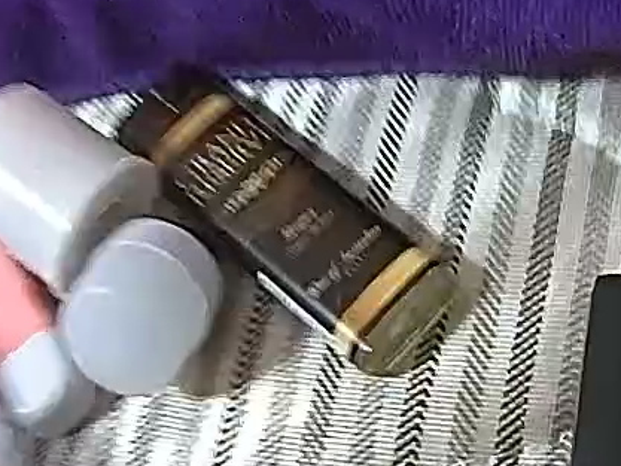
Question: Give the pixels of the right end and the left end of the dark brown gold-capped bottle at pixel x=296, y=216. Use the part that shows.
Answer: x=441, y=345 and x=155, y=83

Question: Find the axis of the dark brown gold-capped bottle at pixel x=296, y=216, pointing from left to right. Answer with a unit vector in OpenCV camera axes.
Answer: x=0.63, y=0.56, z=-0.54

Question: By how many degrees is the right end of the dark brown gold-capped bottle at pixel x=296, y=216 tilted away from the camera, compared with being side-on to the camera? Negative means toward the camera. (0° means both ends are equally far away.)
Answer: -36

